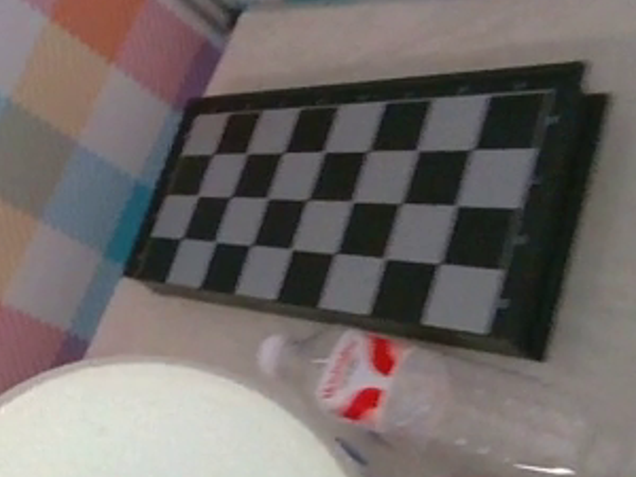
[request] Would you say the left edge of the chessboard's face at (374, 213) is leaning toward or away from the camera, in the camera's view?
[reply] away
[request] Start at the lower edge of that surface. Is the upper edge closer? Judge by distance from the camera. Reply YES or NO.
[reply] NO
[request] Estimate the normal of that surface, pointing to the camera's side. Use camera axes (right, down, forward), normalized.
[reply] [-0.55, -0.39, -0.74]
